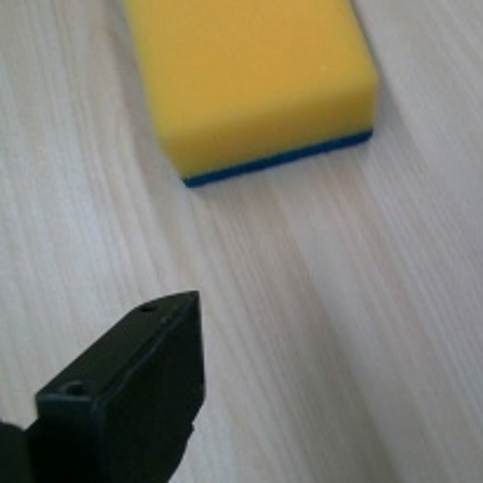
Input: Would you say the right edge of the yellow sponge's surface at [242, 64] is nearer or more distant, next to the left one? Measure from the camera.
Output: Nearer
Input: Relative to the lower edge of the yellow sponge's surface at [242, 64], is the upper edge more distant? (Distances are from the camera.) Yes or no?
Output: Yes
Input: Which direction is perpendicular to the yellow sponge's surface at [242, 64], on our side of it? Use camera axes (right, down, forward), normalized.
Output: (-0.17, -0.27, -0.95)
